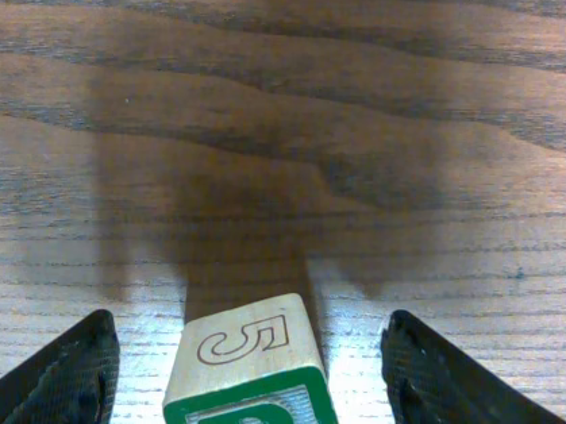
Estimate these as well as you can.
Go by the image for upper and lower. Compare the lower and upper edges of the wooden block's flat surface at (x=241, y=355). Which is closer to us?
Lower
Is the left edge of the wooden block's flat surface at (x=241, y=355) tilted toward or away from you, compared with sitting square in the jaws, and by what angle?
Away by 17°
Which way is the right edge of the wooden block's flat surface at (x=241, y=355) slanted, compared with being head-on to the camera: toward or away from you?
Toward
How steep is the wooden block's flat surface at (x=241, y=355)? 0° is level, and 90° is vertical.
87°
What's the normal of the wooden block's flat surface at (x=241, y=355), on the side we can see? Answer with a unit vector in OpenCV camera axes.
x=-0.26, y=-0.92, z=-0.31
